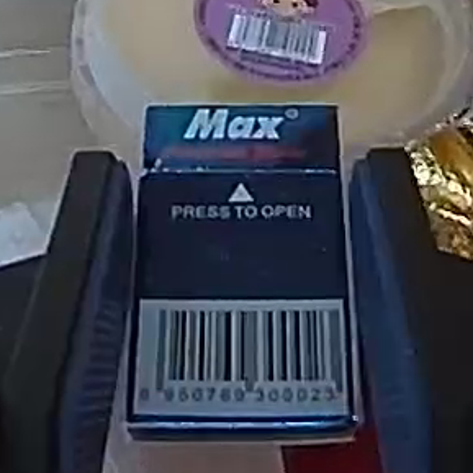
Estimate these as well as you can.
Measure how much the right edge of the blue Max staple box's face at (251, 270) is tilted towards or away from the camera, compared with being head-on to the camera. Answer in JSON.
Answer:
{"direction": "towards", "degrees": 1}
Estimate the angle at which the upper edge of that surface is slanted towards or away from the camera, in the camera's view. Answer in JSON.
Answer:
{"direction": "away", "degrees": 29}
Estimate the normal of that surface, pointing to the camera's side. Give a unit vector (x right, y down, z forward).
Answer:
[-0.03, -0.52, -0.86]
